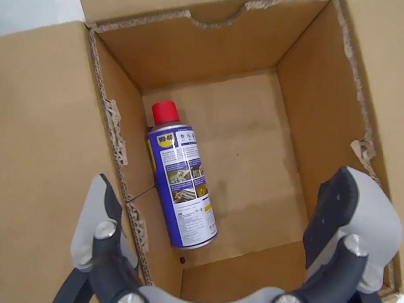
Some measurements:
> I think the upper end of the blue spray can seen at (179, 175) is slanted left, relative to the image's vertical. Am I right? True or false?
true
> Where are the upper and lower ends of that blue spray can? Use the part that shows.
(163, 101) and (196, 248)
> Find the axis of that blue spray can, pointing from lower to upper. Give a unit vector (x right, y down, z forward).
(-0.21, -0.98, 0.05)
